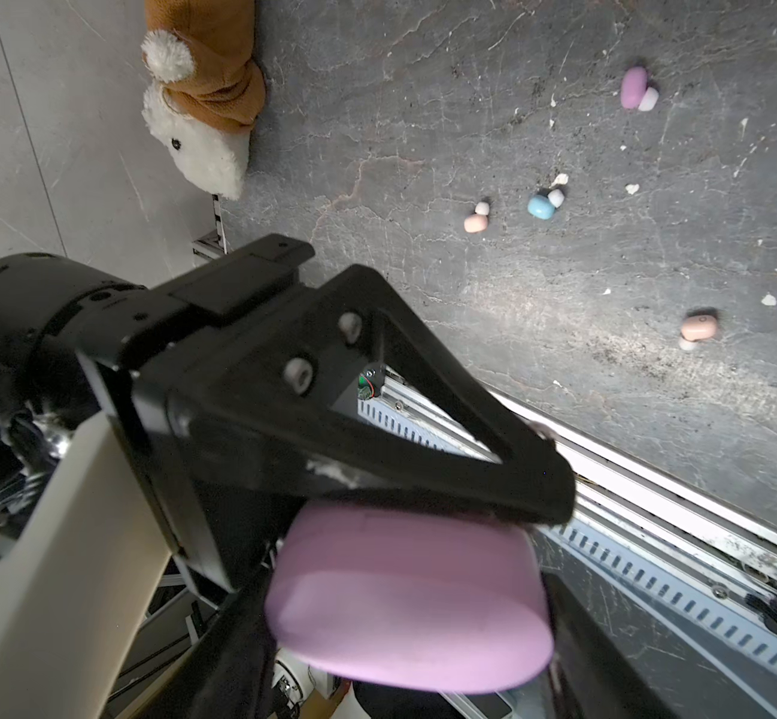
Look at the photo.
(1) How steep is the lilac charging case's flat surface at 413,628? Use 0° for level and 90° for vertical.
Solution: 32 degrees
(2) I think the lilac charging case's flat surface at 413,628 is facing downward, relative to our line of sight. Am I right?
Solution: yes
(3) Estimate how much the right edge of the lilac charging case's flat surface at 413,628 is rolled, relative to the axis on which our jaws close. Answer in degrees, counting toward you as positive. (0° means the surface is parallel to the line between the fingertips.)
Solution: 4
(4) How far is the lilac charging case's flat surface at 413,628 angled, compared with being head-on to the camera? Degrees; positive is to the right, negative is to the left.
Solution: -5
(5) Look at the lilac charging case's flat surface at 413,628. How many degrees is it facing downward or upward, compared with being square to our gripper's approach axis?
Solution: upward by 3 degrees
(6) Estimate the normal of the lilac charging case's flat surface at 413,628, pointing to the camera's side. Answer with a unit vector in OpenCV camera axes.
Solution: x=-0.10, y=0.40, z=-0.91
